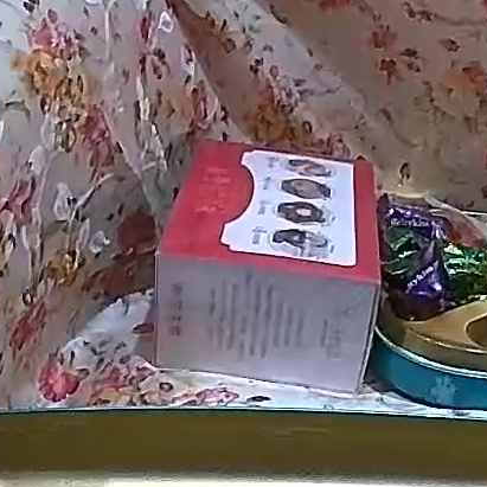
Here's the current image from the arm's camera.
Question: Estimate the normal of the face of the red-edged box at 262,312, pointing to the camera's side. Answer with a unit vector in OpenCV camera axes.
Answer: [-0.10, 0.40, -0.91]

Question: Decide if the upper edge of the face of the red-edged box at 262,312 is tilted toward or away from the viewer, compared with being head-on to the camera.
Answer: Toward the viewer

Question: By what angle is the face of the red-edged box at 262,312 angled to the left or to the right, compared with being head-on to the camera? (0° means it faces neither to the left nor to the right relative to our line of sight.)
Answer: To the left by 5°

